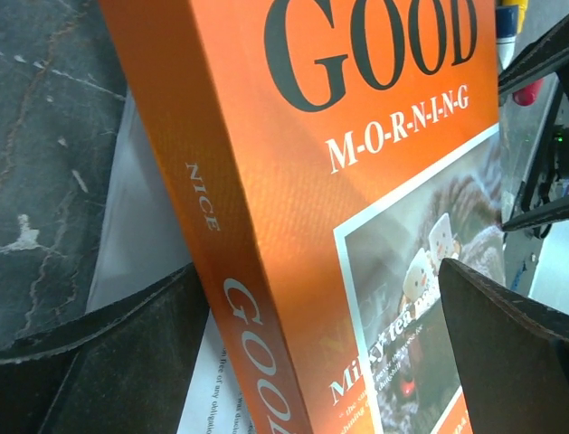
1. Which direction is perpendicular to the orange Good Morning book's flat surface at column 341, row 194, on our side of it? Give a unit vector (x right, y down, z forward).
[0.66, 0.10, -0.75]
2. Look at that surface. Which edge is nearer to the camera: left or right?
The left edge.
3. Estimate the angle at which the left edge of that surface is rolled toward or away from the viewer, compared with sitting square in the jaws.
Toward the viewer by 48 degrees.
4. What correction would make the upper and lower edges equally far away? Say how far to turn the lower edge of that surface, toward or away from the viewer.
Turn it toward the viewer by 5 degrees.
